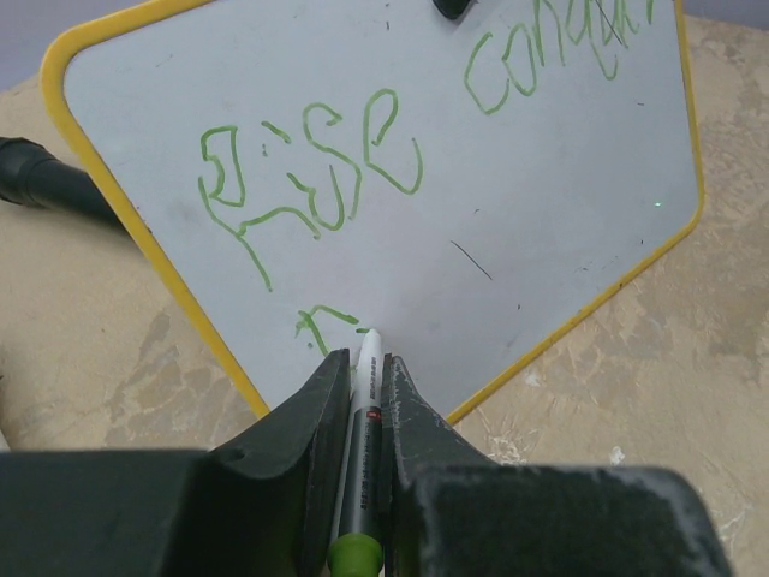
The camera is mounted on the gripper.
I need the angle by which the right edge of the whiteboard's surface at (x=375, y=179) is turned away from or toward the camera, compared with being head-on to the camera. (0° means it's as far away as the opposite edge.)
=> Away from the camera by 25°
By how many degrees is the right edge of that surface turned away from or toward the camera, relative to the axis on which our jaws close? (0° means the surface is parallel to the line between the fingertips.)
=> Away from the camera by 27°
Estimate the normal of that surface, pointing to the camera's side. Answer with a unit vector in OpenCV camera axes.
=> x=0.44, y=0.18, z=-0.88
